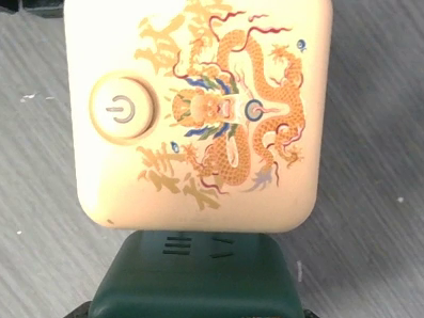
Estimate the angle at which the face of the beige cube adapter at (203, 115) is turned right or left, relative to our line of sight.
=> 2 degrees left
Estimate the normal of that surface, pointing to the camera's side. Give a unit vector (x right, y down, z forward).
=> x=-0.01, y=0.13, z=-0.99
